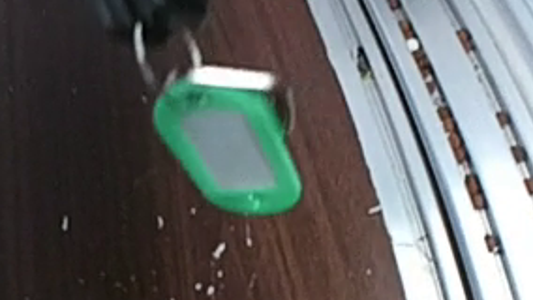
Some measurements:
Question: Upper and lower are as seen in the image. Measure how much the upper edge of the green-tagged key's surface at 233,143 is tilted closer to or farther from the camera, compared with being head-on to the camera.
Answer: closer by 51°

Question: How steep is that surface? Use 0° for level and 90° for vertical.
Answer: 79°

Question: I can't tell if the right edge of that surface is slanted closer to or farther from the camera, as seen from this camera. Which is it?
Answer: closer

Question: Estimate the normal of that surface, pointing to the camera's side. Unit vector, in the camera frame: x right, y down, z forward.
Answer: [-0.11, 0.78, -0.62]

